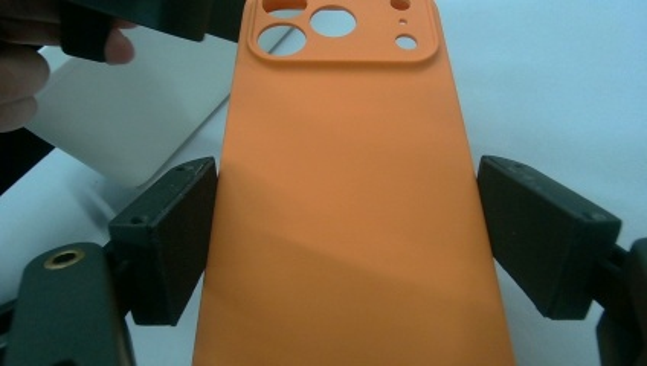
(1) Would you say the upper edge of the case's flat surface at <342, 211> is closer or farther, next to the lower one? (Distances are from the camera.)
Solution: farther
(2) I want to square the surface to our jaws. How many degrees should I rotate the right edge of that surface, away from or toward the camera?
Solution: turn it 1 degree away from the camera
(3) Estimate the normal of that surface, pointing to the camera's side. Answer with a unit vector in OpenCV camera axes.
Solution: x=-0.01, y=-0.35, z=-0.93
